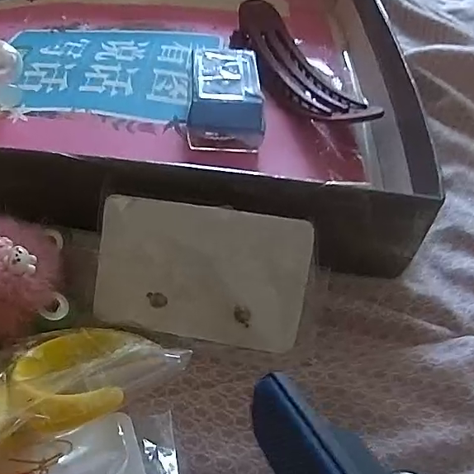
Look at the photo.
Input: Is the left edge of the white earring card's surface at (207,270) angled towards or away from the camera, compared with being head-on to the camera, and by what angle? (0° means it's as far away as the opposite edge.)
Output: 5 degrees away from the camera
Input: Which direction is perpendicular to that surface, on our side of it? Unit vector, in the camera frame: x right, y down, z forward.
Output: (-0.03, 0.06, -1.00)
